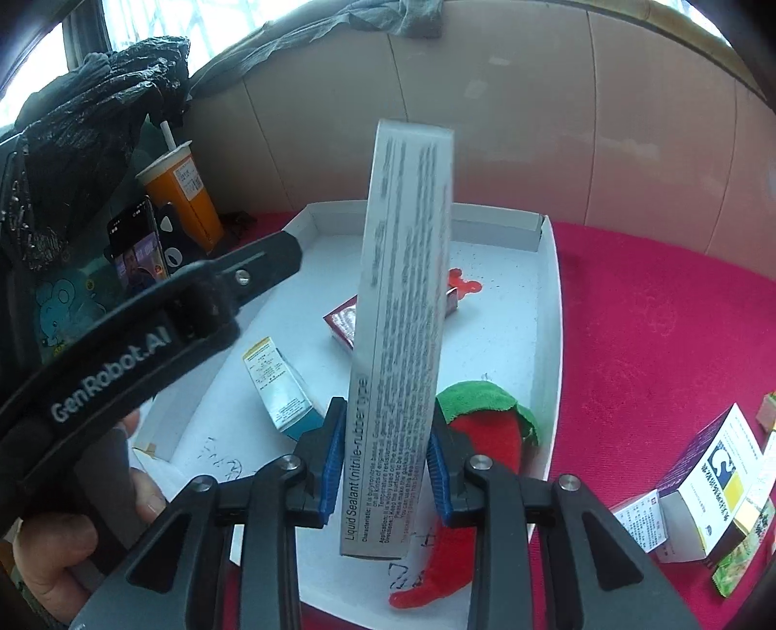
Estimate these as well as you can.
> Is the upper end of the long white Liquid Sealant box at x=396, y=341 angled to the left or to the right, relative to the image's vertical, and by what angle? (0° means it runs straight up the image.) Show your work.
Ends: upper x=413, y=122; lower x=373, y=558
Result: 5 degrees right
